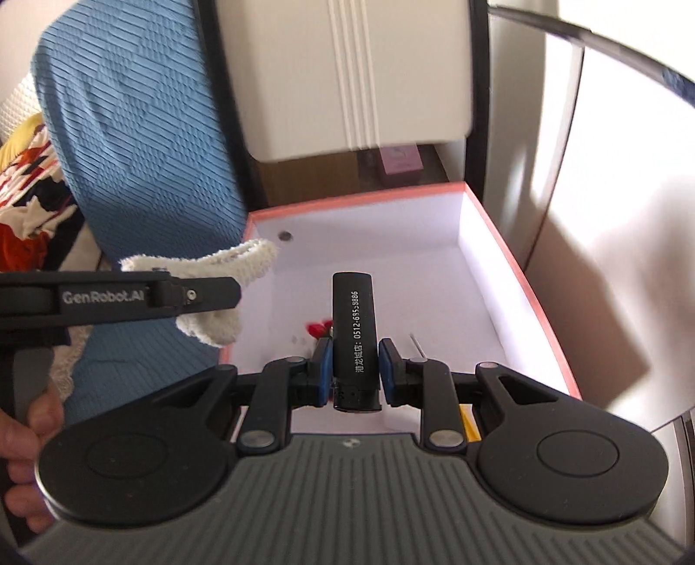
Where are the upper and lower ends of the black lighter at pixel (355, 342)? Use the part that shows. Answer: (350, 271) and (360, 413)
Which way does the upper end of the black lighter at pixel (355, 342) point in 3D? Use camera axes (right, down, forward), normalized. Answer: x=-0.05, y=-0.81, z=0.59
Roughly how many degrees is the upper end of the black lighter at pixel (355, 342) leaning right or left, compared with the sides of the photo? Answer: 4° left
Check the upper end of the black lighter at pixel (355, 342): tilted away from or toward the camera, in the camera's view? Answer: Away from the camera
